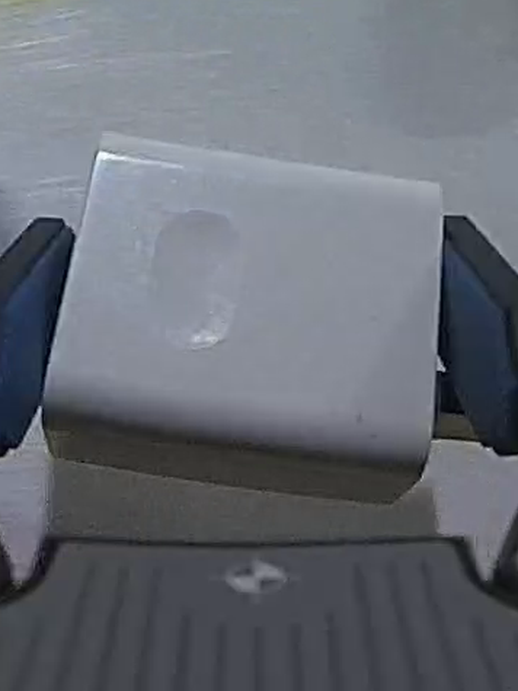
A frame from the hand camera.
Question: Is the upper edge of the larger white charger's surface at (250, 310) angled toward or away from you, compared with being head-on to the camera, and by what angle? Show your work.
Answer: Normal (right, down, forward): (0.07, -0.31, -0.95)
Result: Away by 20 degrees.

